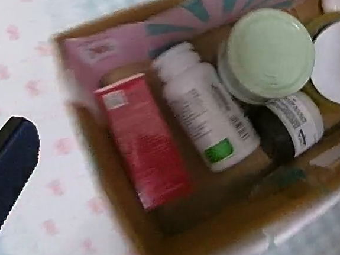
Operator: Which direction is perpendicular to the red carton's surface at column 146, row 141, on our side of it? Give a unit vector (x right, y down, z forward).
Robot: x=0.12, y=-0.13, z=-0.98
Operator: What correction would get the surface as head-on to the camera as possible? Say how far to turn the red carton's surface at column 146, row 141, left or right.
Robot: turn it left by 4 degrees
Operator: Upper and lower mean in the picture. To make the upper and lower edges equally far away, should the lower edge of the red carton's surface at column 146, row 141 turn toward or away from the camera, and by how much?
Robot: turn it away from the camera by 5 degrees
